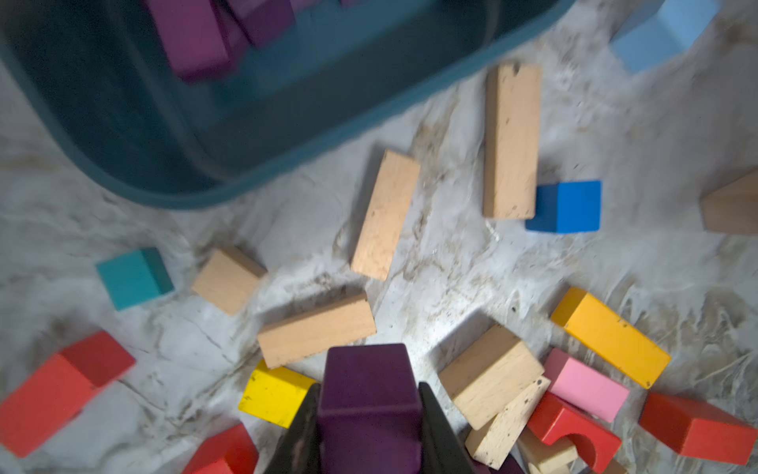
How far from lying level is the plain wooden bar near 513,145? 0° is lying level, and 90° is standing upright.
1 degree

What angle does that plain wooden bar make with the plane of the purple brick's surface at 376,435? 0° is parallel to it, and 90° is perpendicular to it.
7 degrees

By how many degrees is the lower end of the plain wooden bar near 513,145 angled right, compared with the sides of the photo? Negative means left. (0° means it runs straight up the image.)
-2

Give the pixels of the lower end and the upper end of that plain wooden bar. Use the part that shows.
510,219 and 516,61

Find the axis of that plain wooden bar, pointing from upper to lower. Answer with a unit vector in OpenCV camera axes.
(0.02, 0.99, 0.11)

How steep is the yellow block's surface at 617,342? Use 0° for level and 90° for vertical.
1 degree

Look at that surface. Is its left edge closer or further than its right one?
closer

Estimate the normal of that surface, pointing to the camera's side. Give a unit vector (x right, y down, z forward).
(0.11, 0.13, -0.98)

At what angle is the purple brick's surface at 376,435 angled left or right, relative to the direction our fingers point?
right by 6 degrees

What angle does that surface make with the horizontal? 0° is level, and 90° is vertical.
7 degrees

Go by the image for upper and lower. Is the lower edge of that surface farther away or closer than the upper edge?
farther away

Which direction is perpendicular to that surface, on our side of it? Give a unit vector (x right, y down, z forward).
(0.11, 0.23, -0.97)

